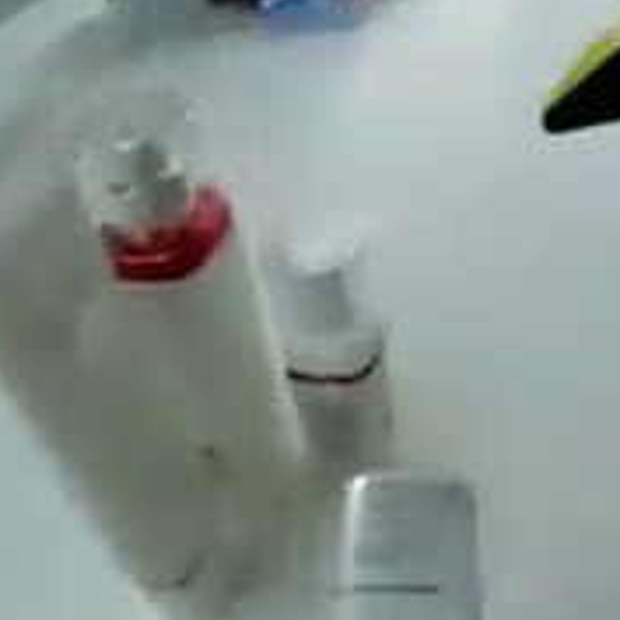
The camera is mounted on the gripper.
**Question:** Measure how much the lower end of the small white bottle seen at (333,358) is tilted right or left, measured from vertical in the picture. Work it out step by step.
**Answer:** Ends: lower (359,473); upper (308,244)
Result: Right by 13 deg.

